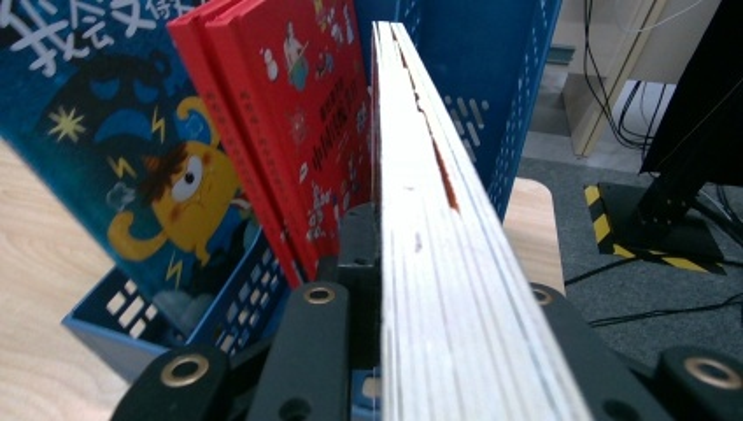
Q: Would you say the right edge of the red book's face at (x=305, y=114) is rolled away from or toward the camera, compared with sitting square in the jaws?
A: Away
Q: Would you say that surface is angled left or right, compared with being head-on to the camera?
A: Right
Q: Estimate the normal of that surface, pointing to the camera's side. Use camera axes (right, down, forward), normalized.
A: x=0.97, y=0.02, z=-0.25
